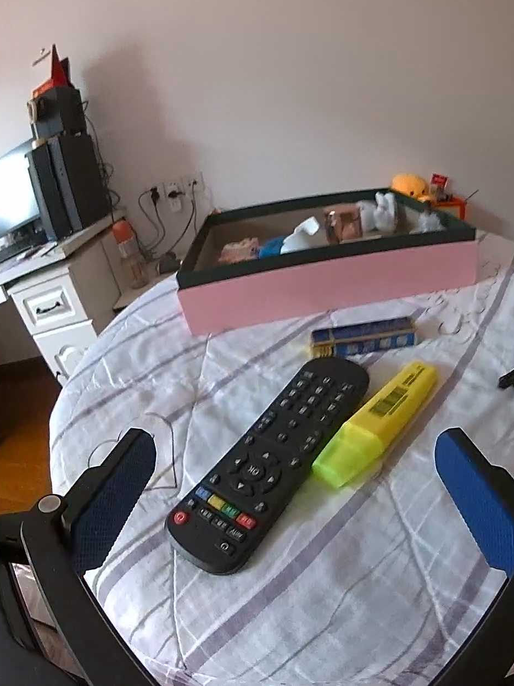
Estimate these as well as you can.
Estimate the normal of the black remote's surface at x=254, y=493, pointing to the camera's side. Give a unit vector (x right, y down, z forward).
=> [-0.14, -0.79, -0.60]
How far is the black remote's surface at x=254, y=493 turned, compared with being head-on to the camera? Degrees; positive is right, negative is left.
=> -11
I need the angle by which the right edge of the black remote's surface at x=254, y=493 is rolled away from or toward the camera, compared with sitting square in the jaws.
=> Toward the camera by 5°.
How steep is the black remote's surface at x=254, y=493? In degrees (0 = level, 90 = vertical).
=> 5°.
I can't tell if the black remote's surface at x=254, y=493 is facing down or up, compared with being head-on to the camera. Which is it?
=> Up.
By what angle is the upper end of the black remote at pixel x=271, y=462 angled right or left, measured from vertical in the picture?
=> Right by 38°.
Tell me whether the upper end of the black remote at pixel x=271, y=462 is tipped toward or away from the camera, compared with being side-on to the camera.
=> Away from the camera.
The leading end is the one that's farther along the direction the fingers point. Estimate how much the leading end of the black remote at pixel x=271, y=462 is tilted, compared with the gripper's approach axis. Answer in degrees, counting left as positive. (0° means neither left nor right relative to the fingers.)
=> -35
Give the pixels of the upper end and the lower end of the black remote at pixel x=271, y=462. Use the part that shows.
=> x=349, y=357 and x=188, y=561
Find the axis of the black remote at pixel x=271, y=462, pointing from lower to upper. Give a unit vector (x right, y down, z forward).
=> [0.60, -0.56, 0.58]
